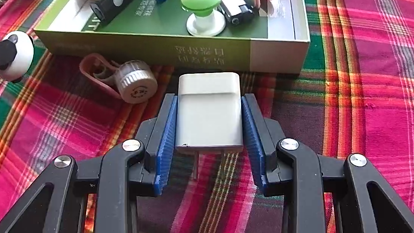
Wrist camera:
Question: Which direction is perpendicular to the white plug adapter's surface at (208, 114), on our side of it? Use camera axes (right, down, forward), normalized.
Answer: [-0.07, -0.26, -0.96]

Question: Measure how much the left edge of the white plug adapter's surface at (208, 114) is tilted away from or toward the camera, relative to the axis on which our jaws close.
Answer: away from the camera by 4°

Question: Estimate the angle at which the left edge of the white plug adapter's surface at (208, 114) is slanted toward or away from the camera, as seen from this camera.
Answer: away from the camera by 4°

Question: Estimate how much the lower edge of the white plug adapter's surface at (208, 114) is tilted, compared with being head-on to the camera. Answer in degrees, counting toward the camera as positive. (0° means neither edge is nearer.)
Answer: 15

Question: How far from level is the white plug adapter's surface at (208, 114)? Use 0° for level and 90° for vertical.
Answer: 9°

